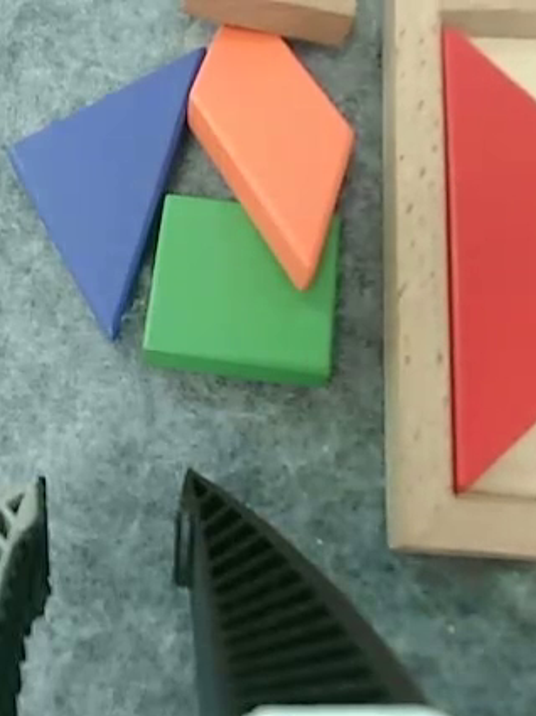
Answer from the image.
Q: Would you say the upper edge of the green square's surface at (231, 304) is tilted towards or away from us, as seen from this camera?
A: away
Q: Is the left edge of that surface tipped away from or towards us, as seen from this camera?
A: towards
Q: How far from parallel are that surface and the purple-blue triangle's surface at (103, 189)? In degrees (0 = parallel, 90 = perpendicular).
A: 5°
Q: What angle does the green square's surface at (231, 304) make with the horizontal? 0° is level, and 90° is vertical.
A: 5°
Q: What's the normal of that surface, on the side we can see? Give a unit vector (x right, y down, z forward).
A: x=0.18, y=-0.32, z=-0.93
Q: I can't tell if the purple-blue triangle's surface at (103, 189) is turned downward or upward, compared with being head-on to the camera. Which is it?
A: up
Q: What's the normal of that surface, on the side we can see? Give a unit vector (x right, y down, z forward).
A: x=0.14, y=-0.25, z=-0.96
